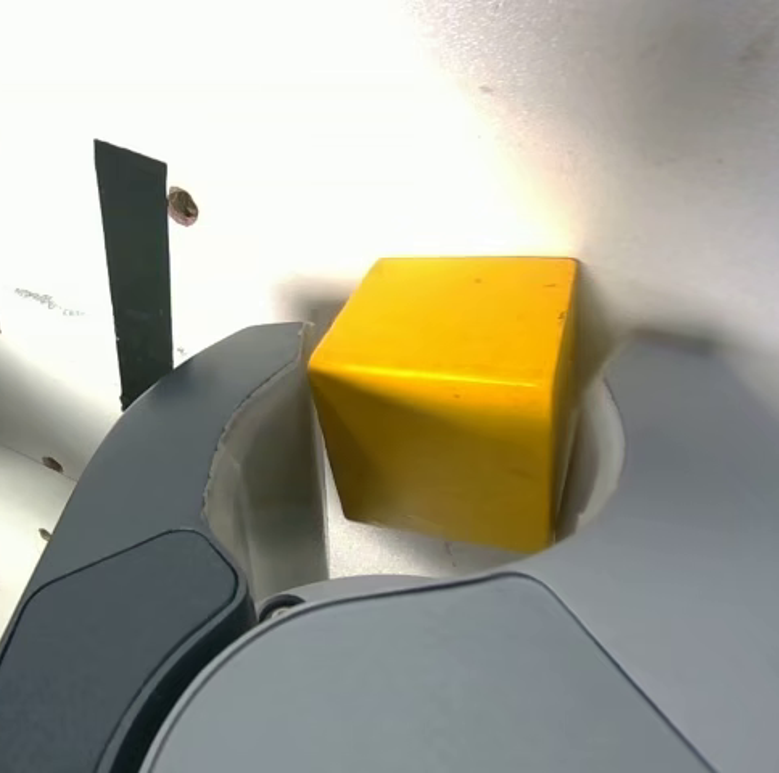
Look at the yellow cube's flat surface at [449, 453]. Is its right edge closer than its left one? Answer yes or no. Yes
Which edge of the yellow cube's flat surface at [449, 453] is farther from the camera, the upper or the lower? Lower
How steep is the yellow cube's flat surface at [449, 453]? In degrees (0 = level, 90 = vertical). 3°
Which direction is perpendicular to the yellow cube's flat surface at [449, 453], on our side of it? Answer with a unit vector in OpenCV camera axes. [-0.29, 0.57, -0.77]
